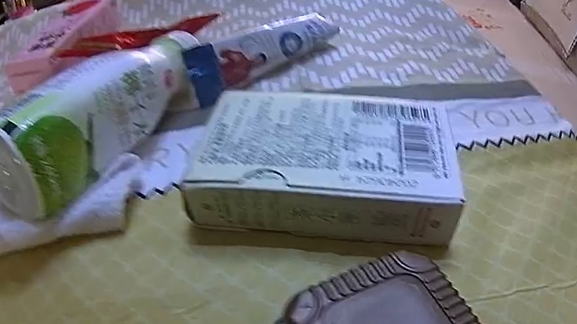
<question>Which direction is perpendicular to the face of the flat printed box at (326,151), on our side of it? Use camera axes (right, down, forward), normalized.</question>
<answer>(-0.01, -0.72, -0.70)</answer>
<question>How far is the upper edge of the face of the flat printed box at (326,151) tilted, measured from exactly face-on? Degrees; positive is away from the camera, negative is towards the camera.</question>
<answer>47</answer>
